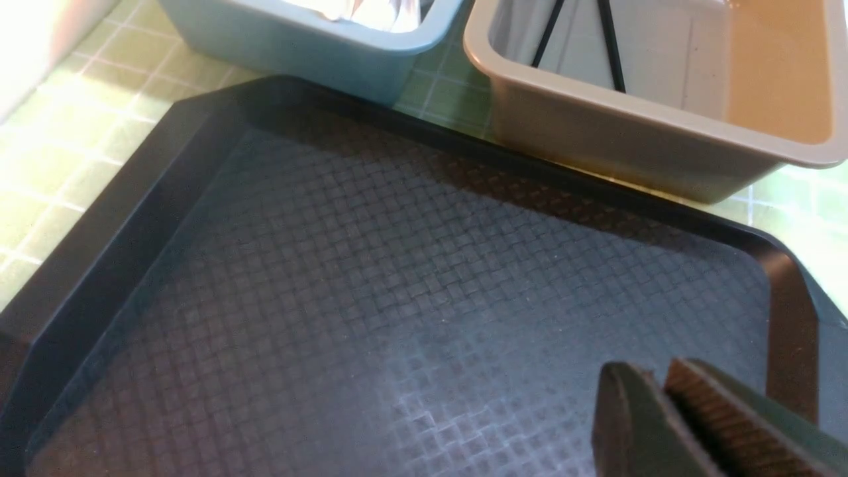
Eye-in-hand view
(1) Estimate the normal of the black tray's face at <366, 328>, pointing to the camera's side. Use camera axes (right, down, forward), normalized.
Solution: (0.08, -0.53, -0.85)
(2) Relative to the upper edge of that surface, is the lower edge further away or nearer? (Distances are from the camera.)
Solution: nearer
